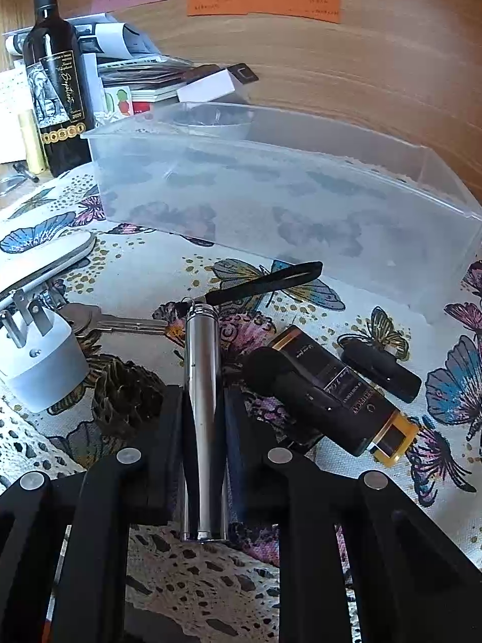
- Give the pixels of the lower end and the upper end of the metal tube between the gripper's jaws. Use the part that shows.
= (x=208, y=541) and (x=199, y=302)
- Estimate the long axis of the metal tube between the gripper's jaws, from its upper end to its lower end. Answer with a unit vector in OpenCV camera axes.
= x=0.12, y=0.72, z=-0.69
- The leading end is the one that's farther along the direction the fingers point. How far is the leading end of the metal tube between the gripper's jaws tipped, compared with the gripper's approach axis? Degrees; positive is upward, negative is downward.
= 31
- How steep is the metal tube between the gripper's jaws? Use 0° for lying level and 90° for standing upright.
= 1 degree
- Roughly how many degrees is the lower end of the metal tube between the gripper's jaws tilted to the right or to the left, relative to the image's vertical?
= 2 degrees right
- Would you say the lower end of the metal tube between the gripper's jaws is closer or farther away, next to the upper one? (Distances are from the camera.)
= Closer
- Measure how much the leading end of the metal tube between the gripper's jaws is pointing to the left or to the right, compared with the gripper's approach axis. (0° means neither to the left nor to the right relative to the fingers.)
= 2 degrees left
